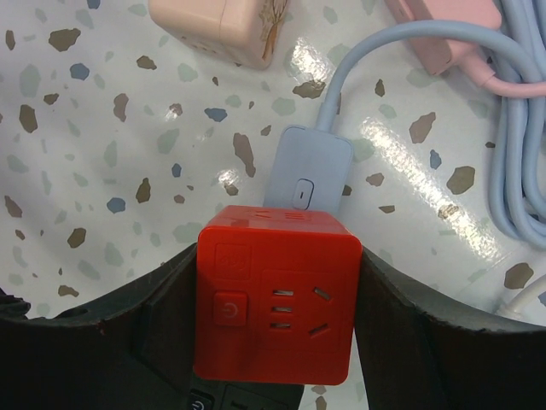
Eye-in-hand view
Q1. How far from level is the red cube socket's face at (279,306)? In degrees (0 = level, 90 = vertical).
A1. 12°

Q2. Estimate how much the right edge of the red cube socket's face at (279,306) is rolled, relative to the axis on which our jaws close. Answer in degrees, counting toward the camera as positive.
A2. -1

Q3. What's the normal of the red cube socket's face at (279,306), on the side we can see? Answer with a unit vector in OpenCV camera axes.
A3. [-0.01, 0.04, -1.00]

